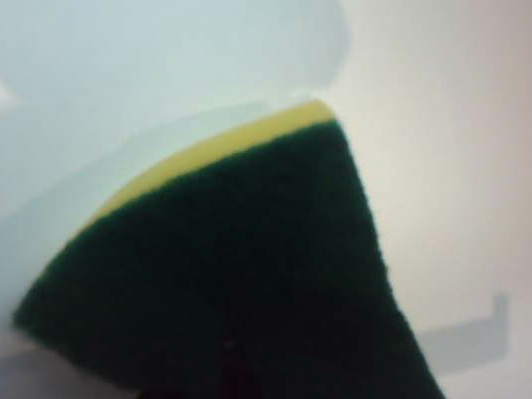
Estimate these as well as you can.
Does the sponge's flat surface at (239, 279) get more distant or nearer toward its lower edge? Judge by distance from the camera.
more distant
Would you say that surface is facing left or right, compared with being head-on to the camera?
right
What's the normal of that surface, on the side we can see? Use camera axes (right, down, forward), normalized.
x=0.30, y=0.08, z=-0.95
